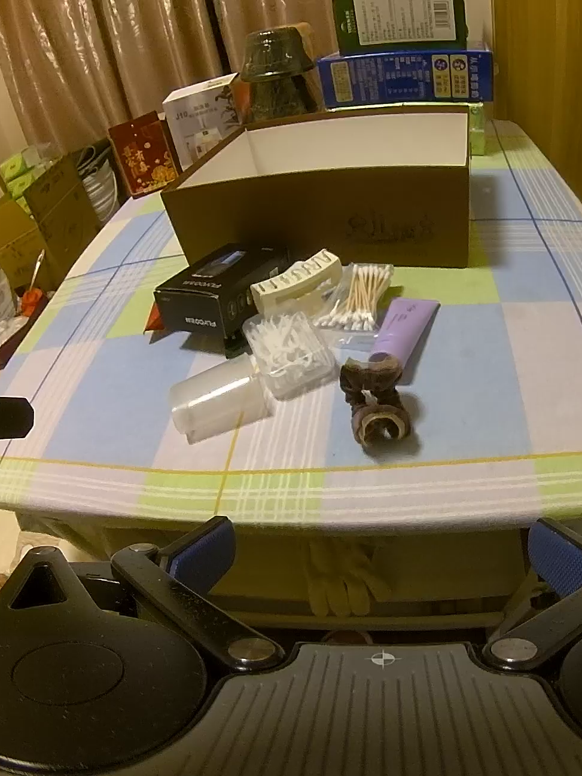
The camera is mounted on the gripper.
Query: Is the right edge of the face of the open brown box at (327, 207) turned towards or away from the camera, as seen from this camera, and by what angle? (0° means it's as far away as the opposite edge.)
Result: 17 degrees towards
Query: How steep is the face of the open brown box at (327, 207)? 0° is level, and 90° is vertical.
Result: 89 degrees
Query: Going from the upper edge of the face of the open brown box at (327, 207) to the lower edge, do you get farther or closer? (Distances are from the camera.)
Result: farther
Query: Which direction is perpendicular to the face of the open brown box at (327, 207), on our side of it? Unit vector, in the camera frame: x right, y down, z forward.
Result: (-0.29, 0.77, -0.57)
